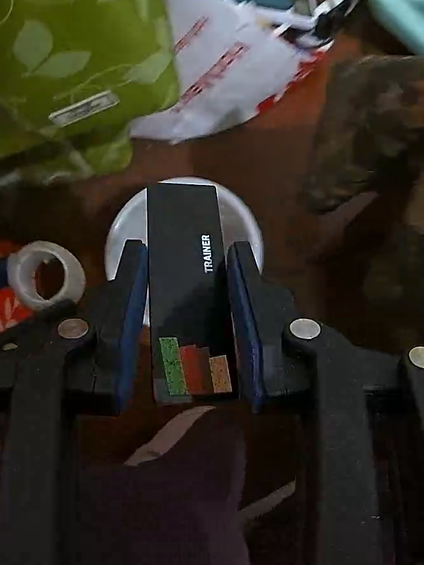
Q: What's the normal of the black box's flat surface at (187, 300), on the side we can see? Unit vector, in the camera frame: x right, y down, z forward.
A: [0.17, -0.34, -0.92]
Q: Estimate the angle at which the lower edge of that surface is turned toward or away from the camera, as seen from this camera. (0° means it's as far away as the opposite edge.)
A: 17° toward the camera
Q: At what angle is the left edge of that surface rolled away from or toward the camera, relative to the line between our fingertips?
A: 6° toward the camera
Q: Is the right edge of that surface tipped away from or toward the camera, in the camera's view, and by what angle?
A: 7° away from the camera
